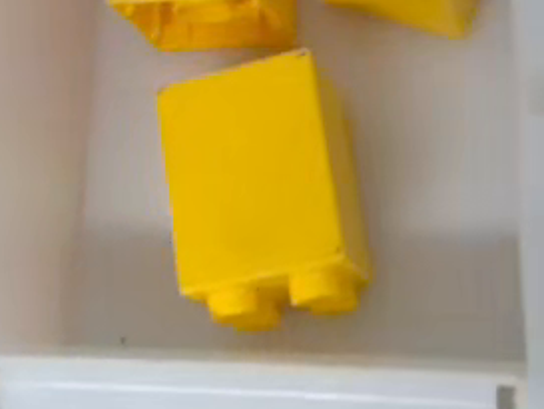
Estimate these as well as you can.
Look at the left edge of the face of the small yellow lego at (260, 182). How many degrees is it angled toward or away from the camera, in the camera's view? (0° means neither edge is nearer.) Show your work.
Normal (right, down, forward): x=-0.26, y=-0.17, z=-0.95
Result: 16 deg away.
